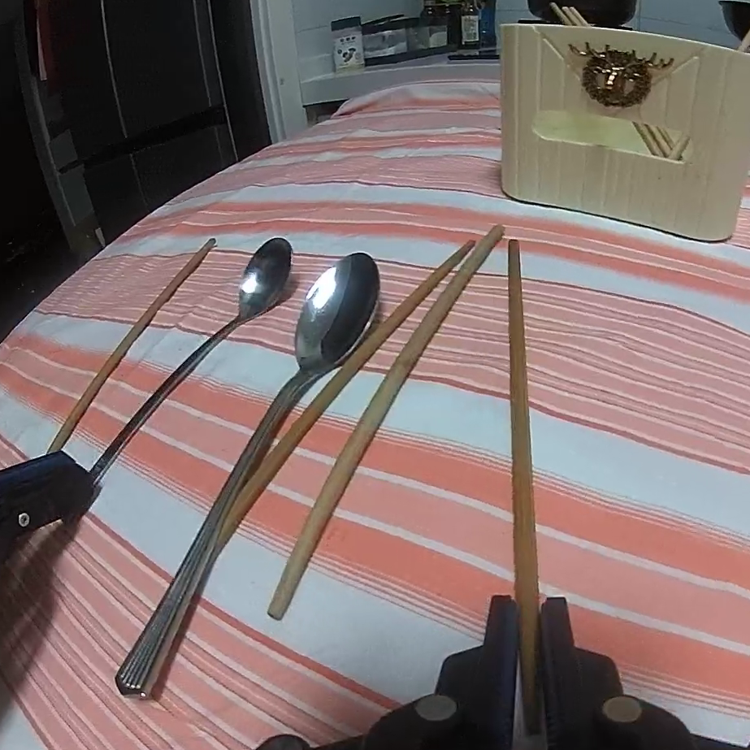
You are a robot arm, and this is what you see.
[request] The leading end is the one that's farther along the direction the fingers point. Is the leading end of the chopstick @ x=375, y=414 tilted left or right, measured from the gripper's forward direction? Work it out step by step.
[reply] Ends: upper x=499, y=225; lower x=270, y=616
Axis, lower to upper (right, down, forward): (0.42, -0.65, 0.63)
Fingers: (0.29, -0.06, 0.96)
Result: Right
